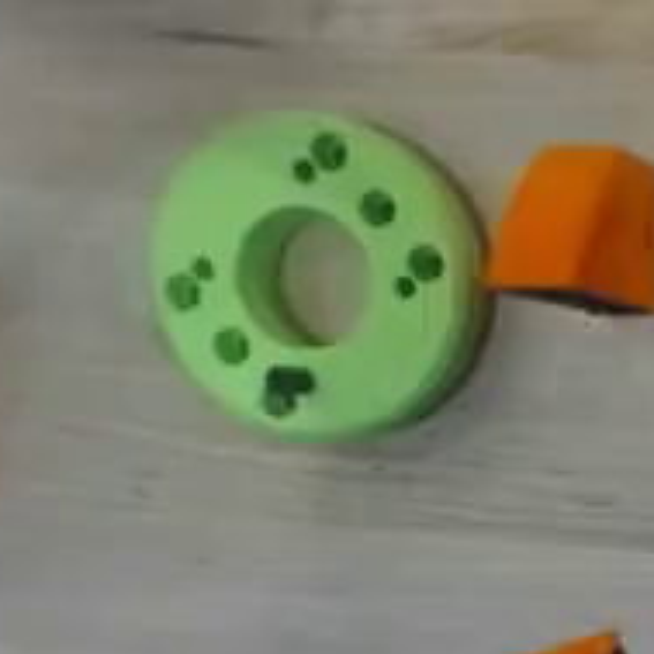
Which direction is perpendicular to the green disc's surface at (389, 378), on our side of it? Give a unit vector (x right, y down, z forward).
(-0.45, -0.02, -0.89)
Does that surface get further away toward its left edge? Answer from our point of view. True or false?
true
